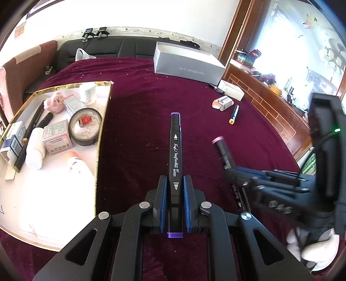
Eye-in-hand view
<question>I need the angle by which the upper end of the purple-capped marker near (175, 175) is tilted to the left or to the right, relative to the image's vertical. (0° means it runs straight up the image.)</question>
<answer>0°</answer>
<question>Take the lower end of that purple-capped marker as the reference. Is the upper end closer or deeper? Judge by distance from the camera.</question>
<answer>Deeper</answer>
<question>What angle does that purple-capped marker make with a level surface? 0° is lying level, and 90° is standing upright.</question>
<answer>6°</answer>
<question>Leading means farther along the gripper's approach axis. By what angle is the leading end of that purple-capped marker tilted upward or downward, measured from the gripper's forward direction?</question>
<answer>38° up</answer>
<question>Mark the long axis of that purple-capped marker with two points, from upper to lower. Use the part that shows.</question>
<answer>(175, 112) and (176, 237)</answer>
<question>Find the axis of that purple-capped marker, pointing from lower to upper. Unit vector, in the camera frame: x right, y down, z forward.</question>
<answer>x=0.00, y=-0.78, z=0.63</answer>
